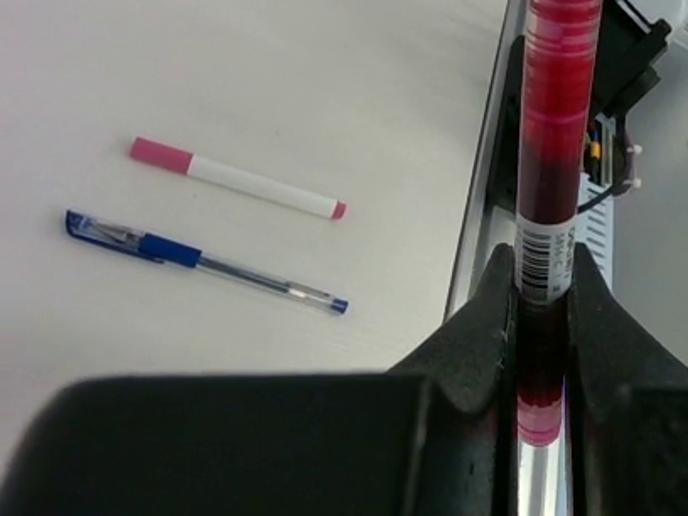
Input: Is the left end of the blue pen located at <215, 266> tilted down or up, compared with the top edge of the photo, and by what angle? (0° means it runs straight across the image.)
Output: 17° up
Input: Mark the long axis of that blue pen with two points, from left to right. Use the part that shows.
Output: <63, 220> and <347, 306>
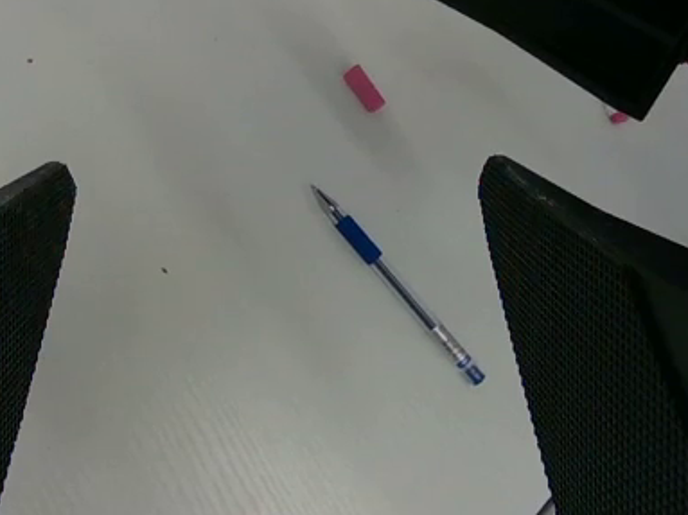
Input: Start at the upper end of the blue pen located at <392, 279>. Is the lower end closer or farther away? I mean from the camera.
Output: farther away
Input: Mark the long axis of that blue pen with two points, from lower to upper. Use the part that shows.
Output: <482, 380> and <310, 186>
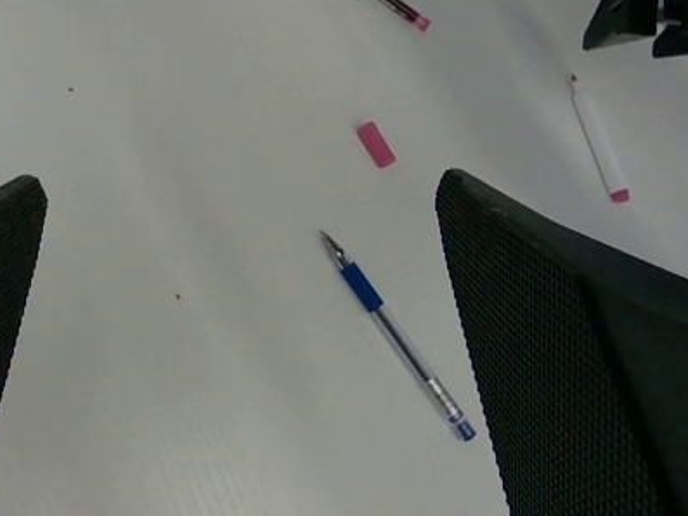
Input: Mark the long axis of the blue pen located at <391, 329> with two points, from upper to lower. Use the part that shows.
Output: <320, 231> and <471, 438>
